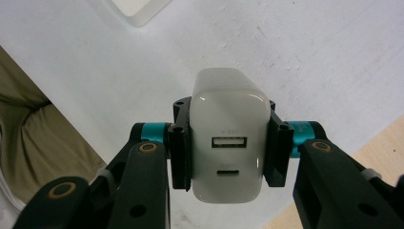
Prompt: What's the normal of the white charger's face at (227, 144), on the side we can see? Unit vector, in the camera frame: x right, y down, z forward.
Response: x=0.00, y=0.29, z=-0.96

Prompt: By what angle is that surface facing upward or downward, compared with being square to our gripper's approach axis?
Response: 1 deg upward

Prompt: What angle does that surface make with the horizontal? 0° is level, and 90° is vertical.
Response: 13 deg

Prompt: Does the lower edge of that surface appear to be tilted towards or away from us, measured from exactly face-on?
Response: away from us

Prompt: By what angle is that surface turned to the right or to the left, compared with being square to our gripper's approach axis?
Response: 0 deg

